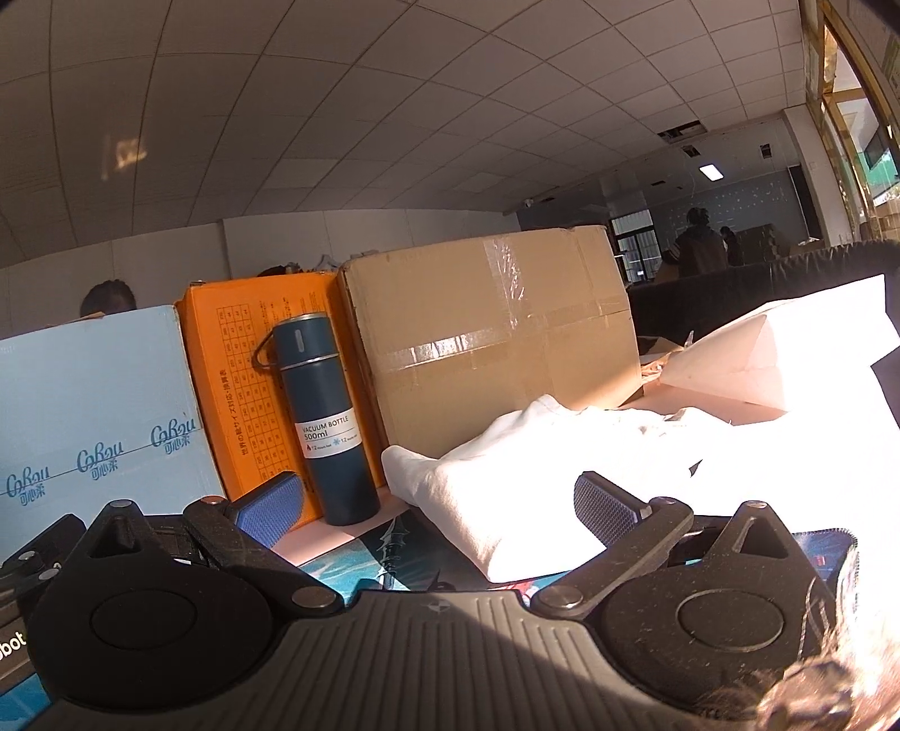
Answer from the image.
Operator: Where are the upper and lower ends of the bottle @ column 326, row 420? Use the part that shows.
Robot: column 302, row 315 and column 356, row 523
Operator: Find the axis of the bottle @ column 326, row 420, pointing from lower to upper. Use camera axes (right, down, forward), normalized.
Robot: x=-0.22, y=-0.97, z=-0.06
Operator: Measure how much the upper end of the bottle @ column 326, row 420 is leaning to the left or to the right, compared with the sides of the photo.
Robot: 15 degrees to the left
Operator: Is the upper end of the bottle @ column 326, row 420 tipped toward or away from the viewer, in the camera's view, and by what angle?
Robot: 7 degrees toward the viewer
